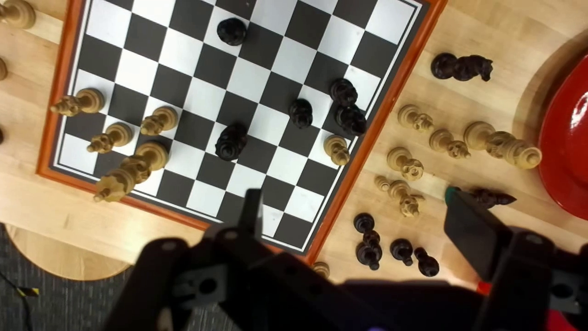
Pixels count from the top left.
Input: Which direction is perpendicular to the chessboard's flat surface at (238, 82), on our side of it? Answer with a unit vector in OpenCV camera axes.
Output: x=0.01, y=0.32, z=-0.95
